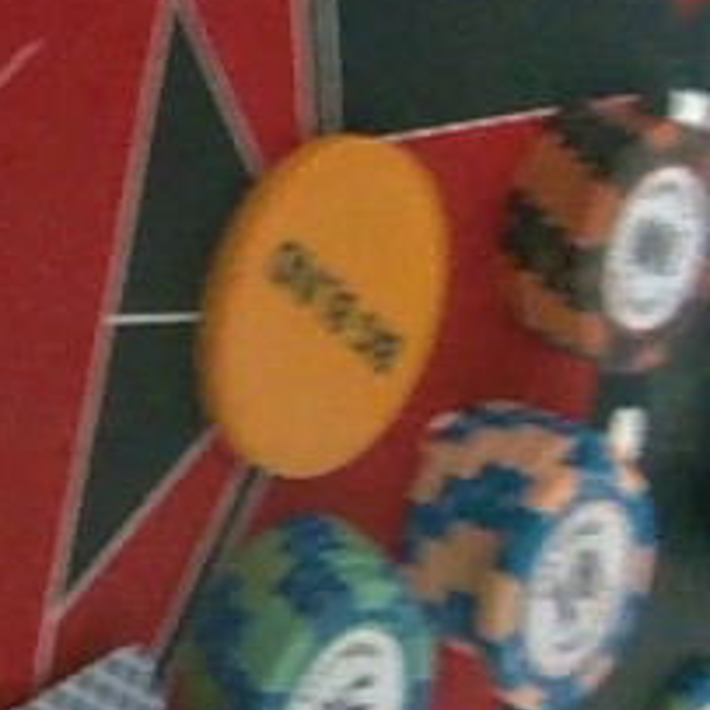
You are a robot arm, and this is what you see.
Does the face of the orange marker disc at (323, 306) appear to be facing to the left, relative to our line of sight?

no

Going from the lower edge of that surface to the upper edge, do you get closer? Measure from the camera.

yes

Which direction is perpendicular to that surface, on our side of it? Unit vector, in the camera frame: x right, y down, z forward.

(0.81, 0.28, -0.52)

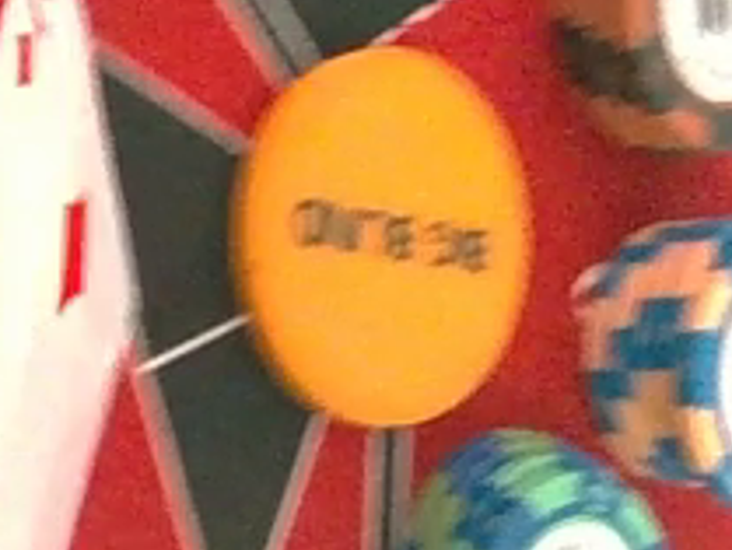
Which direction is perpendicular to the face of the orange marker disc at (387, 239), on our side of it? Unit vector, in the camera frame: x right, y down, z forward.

(0.69, -0.04, -0.72)

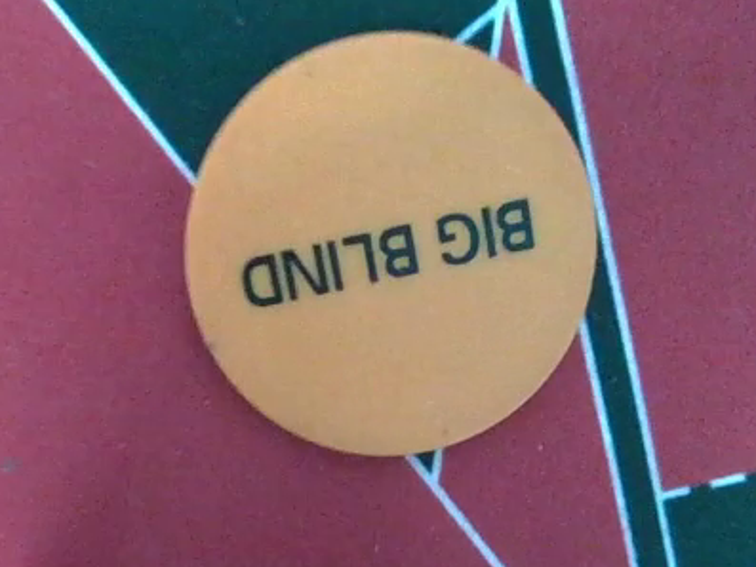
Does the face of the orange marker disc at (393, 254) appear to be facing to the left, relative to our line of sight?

no

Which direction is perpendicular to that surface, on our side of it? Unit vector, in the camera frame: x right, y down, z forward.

(0.19, 0.01, -0.98)

